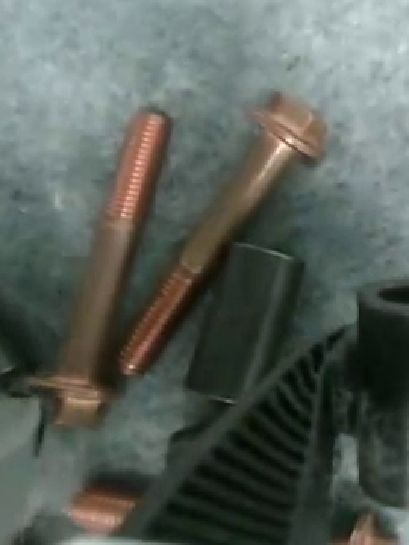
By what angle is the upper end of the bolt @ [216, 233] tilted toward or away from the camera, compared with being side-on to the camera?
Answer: Toward by 8°
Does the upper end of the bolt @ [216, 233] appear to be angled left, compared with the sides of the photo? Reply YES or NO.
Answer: NO
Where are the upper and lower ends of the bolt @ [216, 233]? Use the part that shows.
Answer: [305, 106] and [119, 372]
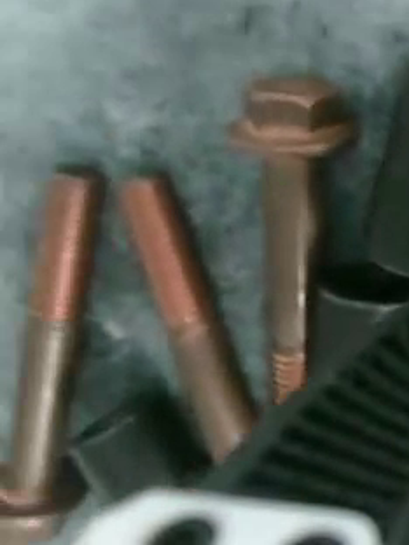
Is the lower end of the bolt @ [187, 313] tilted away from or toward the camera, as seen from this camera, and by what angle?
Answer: Away by 11°
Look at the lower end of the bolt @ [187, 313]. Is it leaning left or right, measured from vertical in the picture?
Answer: Right
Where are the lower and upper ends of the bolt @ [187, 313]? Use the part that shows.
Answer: [237, 451] and [138, 176]
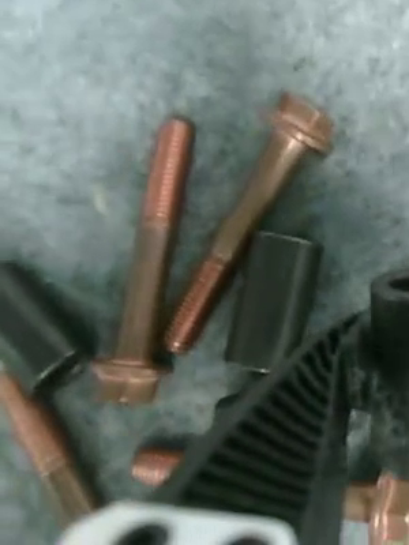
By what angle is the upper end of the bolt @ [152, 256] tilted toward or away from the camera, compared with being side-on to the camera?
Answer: Away by 3°
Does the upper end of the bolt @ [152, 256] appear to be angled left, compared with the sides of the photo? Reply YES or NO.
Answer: NO
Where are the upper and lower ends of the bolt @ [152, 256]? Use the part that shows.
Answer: [178, 118] and [124, 402]
